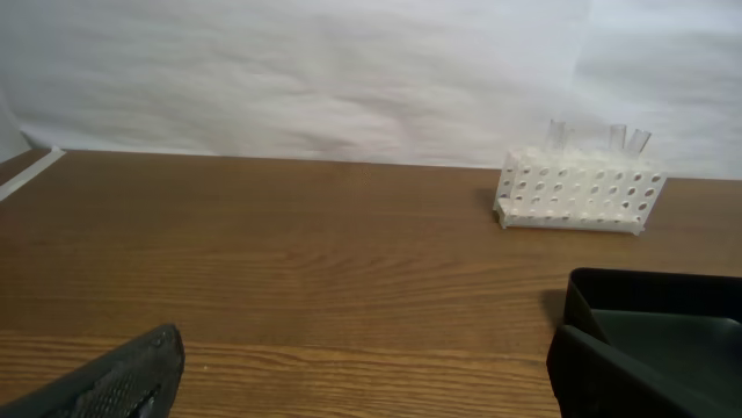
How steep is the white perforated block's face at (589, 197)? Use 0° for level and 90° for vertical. 88 degrees
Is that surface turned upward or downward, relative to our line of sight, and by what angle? 30 degrees downward
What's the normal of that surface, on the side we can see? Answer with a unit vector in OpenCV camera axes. [0.00, 0.47, -0.88]
